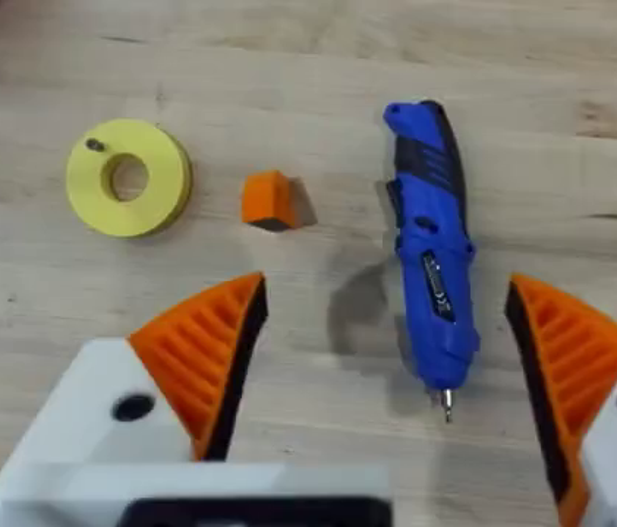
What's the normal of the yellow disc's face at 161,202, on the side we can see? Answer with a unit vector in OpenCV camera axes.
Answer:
(-0.15, -0.01, -0.99)
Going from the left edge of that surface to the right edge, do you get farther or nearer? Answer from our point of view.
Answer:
nearer
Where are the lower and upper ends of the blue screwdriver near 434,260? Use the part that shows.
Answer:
450,422 and 419,99
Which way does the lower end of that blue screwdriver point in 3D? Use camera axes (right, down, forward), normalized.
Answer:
(0.08, 1.00, -0.06)
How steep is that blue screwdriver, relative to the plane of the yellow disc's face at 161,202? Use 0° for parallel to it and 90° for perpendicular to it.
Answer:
2 deg
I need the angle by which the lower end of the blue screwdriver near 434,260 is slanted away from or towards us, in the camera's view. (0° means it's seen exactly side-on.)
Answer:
3 deg towards us
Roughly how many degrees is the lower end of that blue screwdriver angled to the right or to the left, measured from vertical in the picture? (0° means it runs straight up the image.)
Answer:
5 deg to the right
